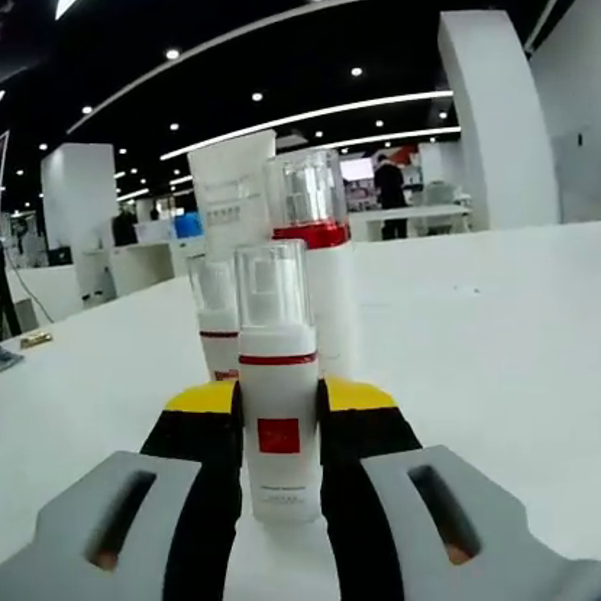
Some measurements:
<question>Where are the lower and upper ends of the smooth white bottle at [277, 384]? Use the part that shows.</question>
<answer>[286, 523] and [269, 241]</answer>
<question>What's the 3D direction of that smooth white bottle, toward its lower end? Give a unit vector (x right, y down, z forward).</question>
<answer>x=0.05, y=0.99, z=0.09</answer>
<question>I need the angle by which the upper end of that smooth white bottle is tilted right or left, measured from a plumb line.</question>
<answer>Right by 6 degrees.</answer>
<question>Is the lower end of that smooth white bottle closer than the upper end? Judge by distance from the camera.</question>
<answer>Nope.</answer>
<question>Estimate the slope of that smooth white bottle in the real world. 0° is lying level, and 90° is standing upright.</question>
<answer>77 degrees.</answer>
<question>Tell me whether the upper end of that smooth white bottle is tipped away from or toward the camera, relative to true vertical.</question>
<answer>Away.</answer>
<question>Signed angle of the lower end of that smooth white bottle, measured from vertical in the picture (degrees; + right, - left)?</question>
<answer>4</answer>
